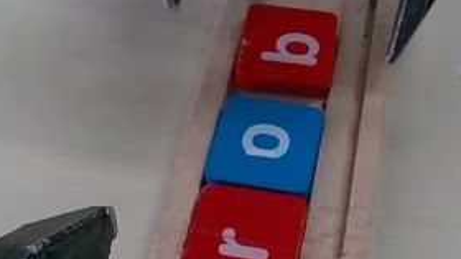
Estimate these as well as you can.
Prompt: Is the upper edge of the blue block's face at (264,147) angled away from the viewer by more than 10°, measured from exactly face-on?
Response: Yep.

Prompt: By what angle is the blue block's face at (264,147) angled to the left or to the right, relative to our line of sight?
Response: Left by 2°.

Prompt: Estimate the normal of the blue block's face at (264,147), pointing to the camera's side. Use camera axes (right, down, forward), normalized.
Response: x=-0.07, y=-0.58, z=-0.81

